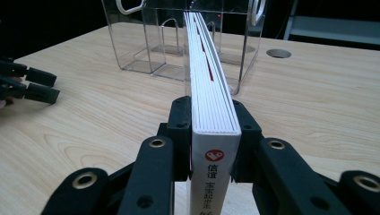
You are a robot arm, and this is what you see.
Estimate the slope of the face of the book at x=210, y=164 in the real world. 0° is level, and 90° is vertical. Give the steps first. Normal (right, down, forward): (0.03, 0.53, -0.85)
Up: (-0.05, -0.79, -0.62)
Result: 84°
